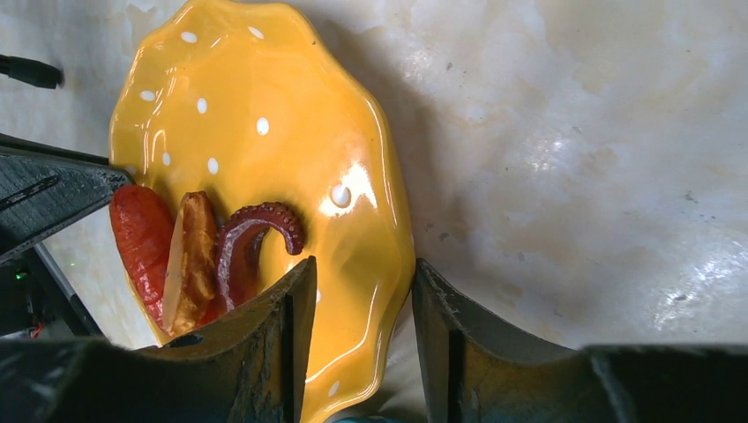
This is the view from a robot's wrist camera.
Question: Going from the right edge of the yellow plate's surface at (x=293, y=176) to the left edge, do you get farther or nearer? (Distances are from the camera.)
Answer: farther

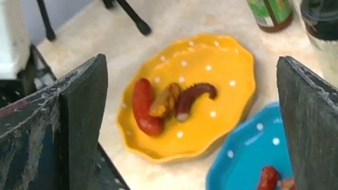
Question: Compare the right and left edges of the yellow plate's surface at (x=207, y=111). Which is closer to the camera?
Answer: right

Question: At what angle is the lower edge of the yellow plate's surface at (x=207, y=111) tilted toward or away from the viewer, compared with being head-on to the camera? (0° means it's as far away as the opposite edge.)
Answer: 37 degrees toward

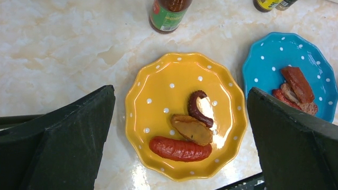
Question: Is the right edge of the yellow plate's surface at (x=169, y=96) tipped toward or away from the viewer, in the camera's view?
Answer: away

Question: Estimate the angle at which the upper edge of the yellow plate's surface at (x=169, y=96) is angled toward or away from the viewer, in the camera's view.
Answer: 8 degrees away

